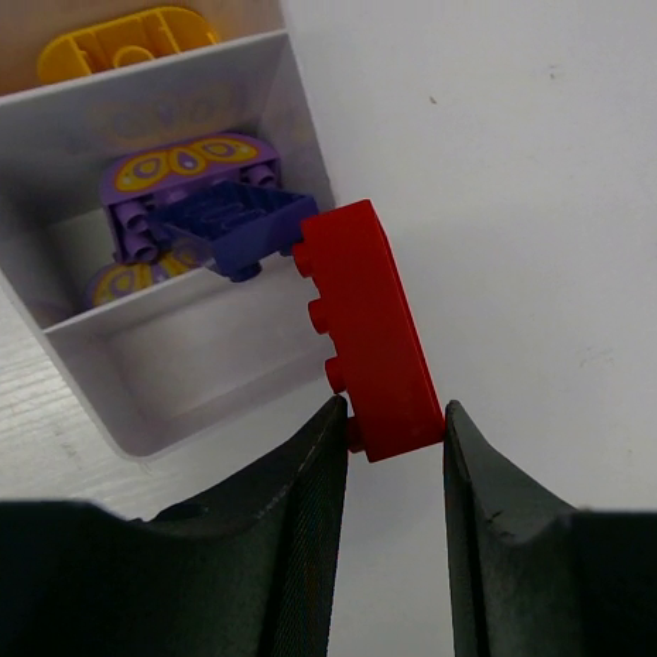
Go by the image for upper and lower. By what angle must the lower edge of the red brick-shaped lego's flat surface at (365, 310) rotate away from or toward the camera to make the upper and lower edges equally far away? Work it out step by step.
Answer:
Normal (right, down, forward): x=-0.11, y=-0.12, z=-0.99
Result: Turn it away from the camera by 9°.
